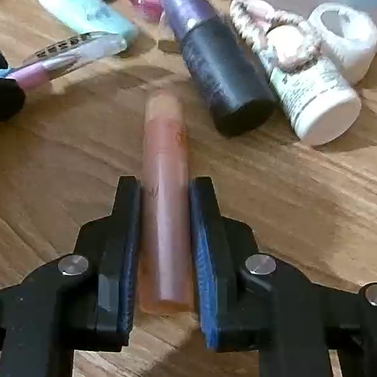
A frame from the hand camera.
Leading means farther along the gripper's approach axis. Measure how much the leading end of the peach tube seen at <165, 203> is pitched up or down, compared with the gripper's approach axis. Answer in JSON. {"direction": "up", "degrees": 24}
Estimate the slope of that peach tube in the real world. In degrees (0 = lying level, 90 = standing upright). 8°
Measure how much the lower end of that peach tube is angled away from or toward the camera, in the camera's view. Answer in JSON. {"direction": "toward", "degrees": 38}
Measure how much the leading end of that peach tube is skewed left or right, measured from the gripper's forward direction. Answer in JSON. {"direction": "right", "degrees": 1}
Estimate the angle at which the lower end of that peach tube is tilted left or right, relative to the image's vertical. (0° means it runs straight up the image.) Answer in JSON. {"direction": "none", "degrees": 0}
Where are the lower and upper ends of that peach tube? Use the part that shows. <165, 314> and <166, 91>
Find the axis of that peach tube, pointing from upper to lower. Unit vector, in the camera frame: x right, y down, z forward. [0.04, 0.80, -0.60]
